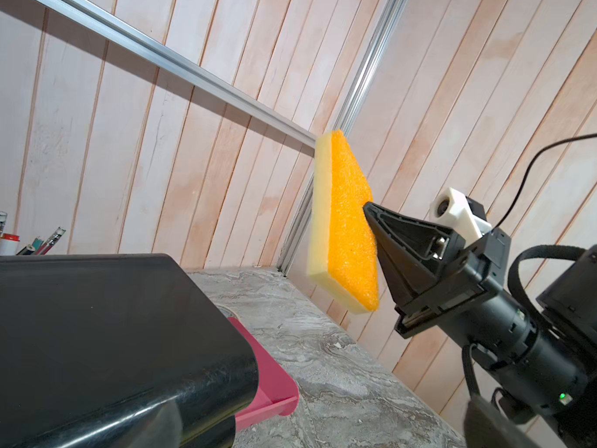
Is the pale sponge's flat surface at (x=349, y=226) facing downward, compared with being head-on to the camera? nope
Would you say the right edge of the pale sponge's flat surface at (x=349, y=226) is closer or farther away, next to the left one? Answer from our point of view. farther away
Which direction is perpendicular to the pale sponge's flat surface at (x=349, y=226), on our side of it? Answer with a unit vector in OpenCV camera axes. (0.76, -0.29, -0.58)
